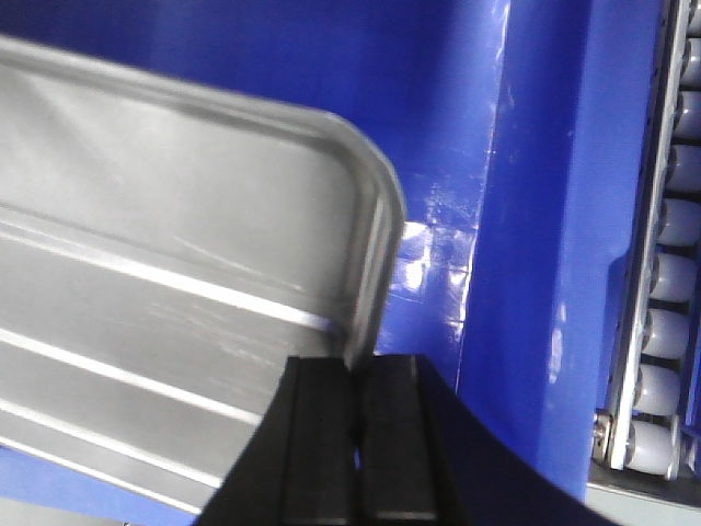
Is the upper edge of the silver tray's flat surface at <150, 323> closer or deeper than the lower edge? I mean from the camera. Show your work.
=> Normal (right, down, forward): x=-0.26, y=0.18, z=-0.95
Result: Closer.
